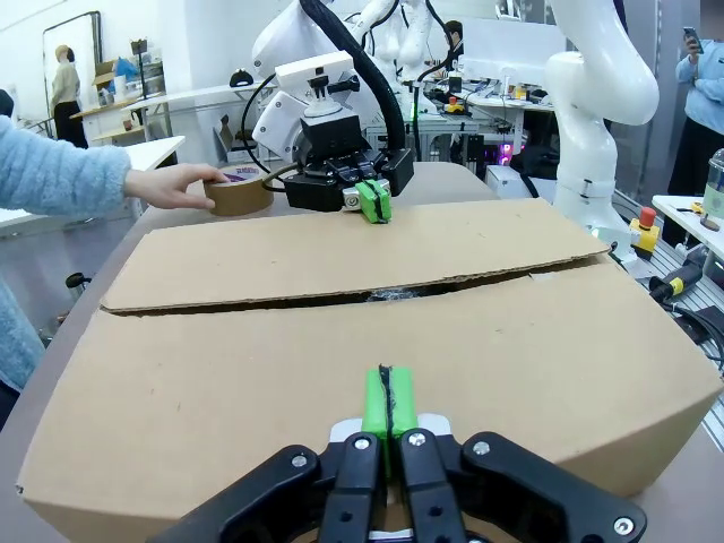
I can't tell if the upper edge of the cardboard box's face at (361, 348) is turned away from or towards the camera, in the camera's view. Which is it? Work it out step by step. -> Normal (right, down, forward): (-0.02, -0.85, -0.53)
Result: Away from the camera
